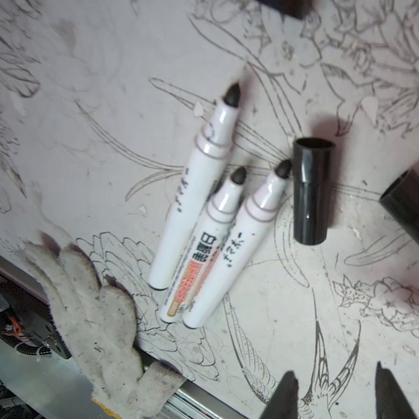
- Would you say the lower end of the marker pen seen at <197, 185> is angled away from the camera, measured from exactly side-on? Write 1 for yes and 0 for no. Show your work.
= Ends: lower <152, 288>; upper <240, 85>
Axis, upper to lower (right, down, forward): [-0.31, 0.63, 0.71]
Result: 1
